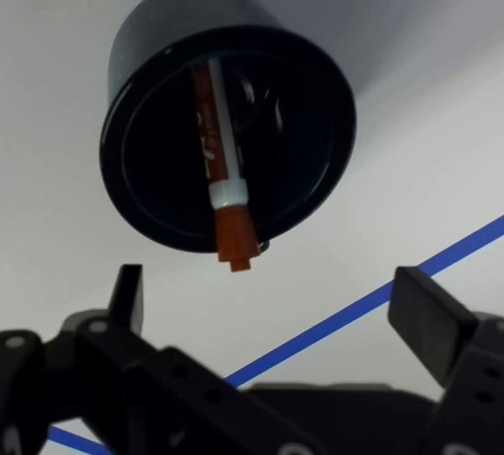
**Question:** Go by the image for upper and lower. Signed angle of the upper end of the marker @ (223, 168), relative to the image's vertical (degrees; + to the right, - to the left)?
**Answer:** -10

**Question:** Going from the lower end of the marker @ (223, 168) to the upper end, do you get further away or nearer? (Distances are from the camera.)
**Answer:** further away

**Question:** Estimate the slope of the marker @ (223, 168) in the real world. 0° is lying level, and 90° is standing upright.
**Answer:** 47 degrees

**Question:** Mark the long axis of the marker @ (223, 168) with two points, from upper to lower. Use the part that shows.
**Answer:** (204, 60) and (241, 270)

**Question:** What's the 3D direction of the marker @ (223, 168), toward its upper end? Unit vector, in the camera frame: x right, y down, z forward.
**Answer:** (-0.17, -0.98, 0.09)

